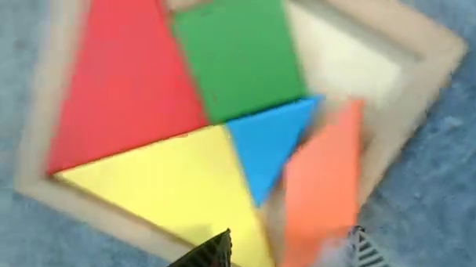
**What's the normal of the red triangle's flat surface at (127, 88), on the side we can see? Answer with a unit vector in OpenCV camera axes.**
[-0.14, 0.22, -0.97]

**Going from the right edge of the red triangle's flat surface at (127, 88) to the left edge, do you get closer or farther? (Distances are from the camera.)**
farther

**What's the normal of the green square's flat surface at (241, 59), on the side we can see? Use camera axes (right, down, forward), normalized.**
[-0.12, 0.22, -0.97]

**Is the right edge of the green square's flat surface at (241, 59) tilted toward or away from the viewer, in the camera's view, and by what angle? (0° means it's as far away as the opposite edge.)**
toward the viewer by 6 degrees

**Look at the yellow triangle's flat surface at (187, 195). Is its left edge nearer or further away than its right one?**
further away

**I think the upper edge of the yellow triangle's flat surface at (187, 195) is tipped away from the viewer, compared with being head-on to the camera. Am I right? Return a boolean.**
false

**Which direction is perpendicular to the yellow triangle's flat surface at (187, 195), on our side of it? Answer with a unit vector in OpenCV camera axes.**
[-0.14, 0.24, -0.96]

